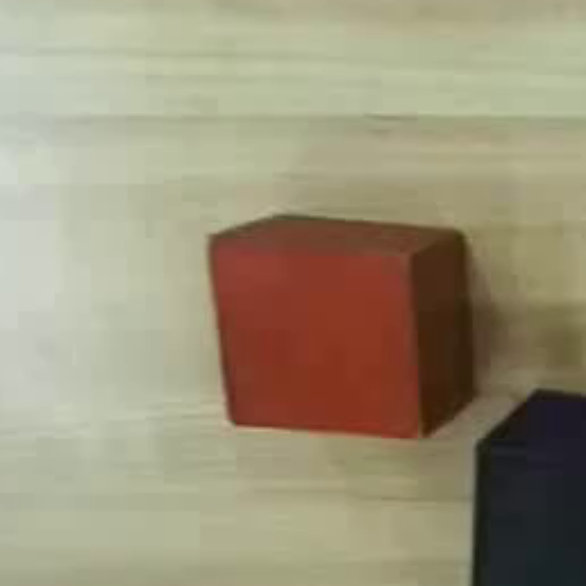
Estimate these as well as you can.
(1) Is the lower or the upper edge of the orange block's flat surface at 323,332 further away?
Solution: The lower edge
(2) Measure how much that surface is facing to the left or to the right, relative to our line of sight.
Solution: 21 degrees to the left
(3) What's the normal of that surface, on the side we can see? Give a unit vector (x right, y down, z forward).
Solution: (-0.36, 0.17, -0.92)
